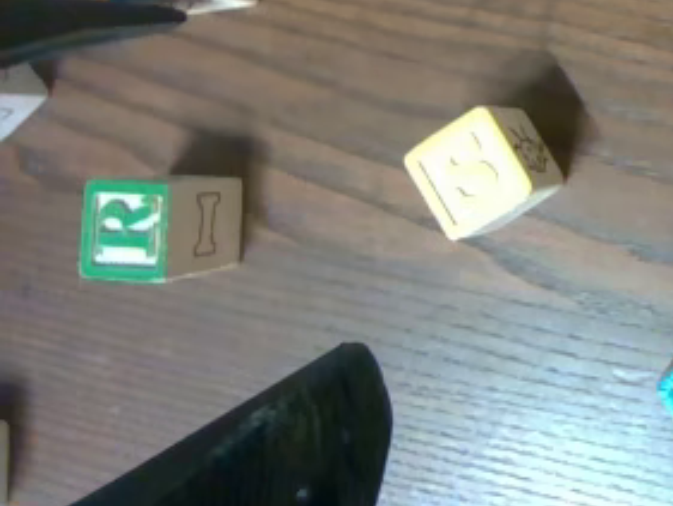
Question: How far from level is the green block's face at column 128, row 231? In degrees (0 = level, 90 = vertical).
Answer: 1 degree

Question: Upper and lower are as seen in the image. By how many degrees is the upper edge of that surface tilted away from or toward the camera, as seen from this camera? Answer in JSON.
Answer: {"direction": "toward", "degrees": 7}

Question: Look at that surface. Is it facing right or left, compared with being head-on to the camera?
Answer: left

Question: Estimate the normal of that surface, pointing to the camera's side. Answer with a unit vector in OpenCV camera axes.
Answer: (-0.53, 0.13, -0.84)

